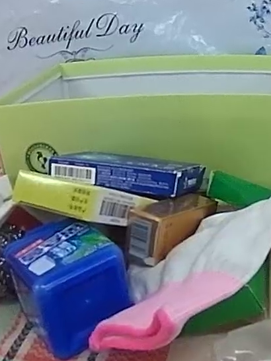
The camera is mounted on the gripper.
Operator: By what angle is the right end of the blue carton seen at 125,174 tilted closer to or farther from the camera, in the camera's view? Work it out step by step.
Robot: Ends: right 203,186; left 48,163
Axis, left to right (right, down, forward): [0.90, 0.15, -0.42]
Result: closer to the camera by 27 degrees
